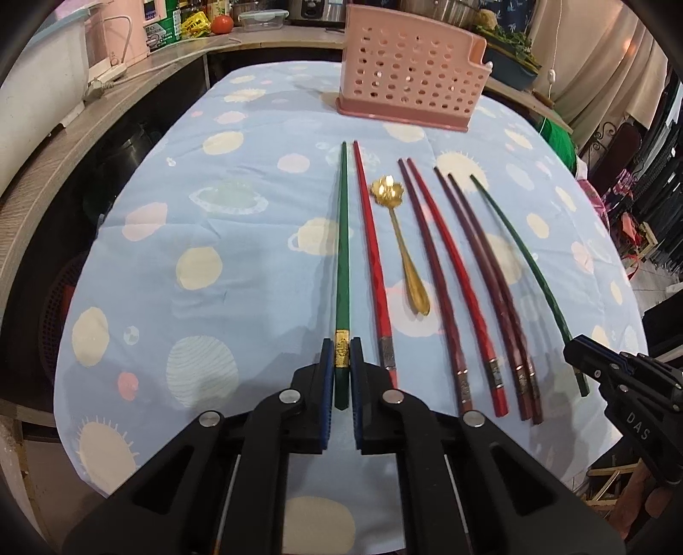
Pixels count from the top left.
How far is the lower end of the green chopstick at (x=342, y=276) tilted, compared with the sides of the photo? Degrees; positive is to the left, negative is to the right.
0
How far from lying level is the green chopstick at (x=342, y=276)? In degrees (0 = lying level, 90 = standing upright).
9 deg
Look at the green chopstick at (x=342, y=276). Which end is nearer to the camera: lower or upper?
lower
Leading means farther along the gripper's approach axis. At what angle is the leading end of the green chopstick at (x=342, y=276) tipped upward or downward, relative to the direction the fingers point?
37 deg up
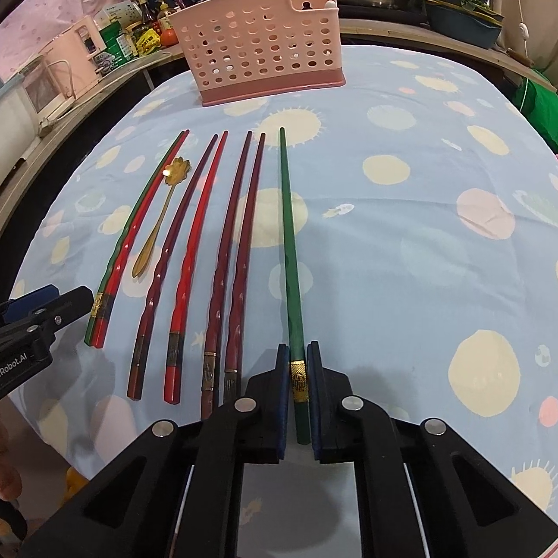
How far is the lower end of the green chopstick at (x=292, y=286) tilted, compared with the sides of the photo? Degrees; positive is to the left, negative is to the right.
-4
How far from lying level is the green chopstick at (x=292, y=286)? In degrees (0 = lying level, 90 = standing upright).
2 deg
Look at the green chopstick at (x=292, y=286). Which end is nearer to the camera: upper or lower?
lower
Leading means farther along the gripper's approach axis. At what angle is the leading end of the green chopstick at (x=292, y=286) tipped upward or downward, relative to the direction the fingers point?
48 deg up
